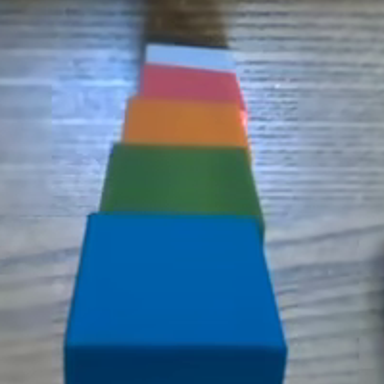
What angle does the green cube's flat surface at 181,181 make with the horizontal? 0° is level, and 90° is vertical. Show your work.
Normal (right, down, forward): [0.03, -0.80, -0.60]
Up: [0.05, 0.50, -0.87]
Result: 83°.
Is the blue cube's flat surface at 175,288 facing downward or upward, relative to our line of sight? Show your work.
Normal (right, down, forward): [0.03, -0.85, -0.53]
Result: Up.
